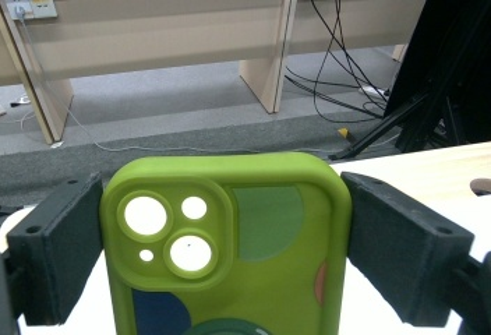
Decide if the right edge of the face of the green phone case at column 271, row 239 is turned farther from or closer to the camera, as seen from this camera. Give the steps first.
Normal (right, down, forward): [0.15, 0.20, -0.97]
Result: farther from the camera
